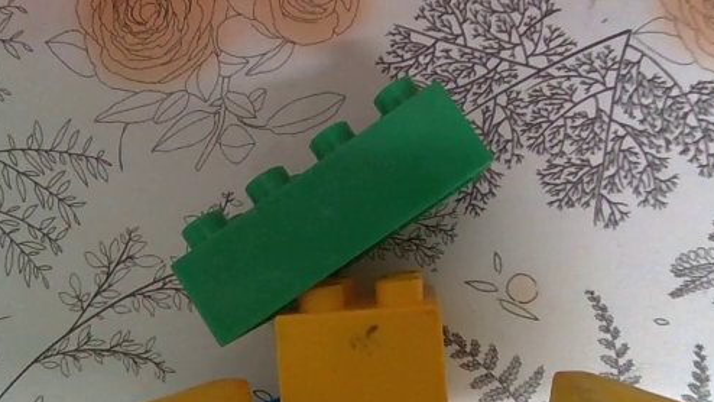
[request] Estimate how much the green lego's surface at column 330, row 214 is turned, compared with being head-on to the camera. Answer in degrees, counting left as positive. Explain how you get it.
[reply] Normal (right, down, forward): [-0.11, -0.03, -0.99]
Result: 9
